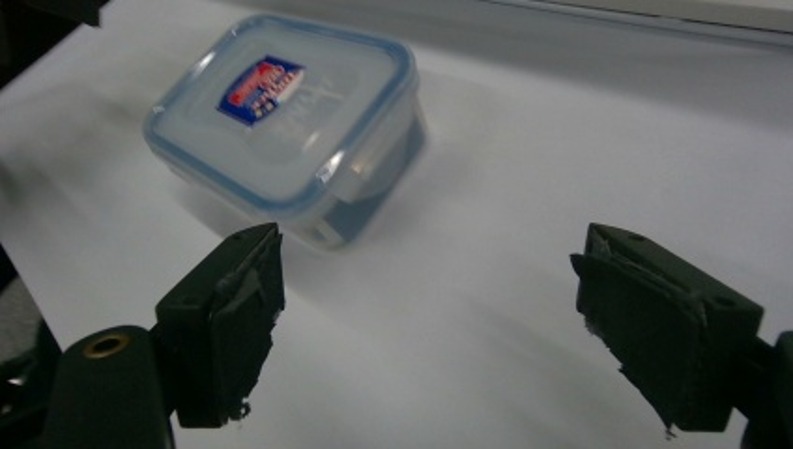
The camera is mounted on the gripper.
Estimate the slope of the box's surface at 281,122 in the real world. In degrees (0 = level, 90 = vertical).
0°.
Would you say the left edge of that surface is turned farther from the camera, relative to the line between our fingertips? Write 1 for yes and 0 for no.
1
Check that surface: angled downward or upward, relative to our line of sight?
Upward.
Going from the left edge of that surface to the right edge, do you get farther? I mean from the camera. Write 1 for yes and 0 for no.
0
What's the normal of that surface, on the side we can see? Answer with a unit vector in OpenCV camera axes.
[-0.29, -0.46, -0.84]
